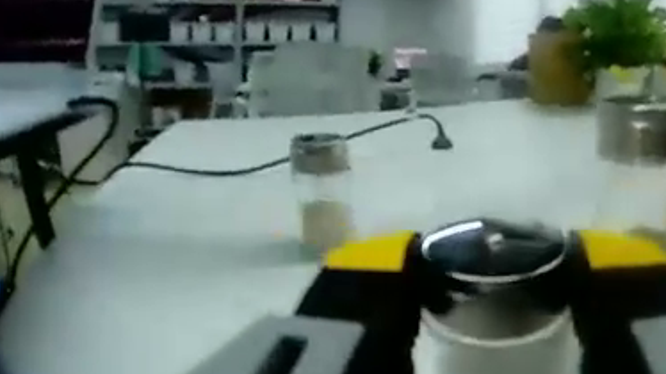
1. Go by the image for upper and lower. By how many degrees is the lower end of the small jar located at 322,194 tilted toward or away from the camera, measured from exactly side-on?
Away by 16°
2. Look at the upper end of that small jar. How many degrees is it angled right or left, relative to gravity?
Right by 4°
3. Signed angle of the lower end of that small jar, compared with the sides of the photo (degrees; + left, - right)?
-4
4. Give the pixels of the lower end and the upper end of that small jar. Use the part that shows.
328,253 and 320,133
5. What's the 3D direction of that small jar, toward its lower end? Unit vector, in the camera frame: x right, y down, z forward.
[0.02, 0.97, 0.26]
